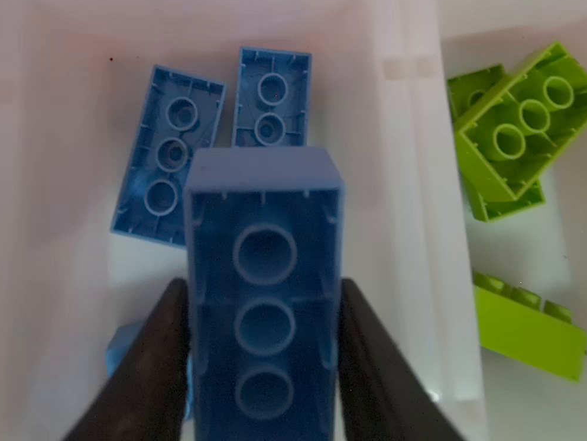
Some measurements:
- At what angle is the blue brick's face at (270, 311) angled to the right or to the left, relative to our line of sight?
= right by 3°
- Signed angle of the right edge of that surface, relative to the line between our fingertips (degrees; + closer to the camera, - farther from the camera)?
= -1
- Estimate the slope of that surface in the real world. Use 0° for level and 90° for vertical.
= 13°
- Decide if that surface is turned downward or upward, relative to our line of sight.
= down
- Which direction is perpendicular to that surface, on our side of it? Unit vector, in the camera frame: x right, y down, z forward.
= [0.10, 0.36, -0.93]
